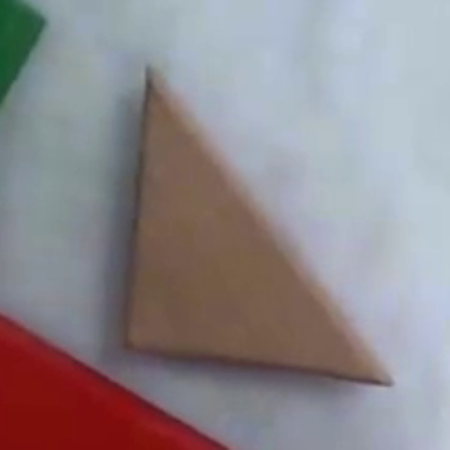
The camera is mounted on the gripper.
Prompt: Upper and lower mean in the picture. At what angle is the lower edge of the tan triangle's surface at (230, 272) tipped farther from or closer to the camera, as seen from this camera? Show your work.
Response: Normal (right, down, forward): [-0.10, -0.05, -0.99]
Result: 0 deg.

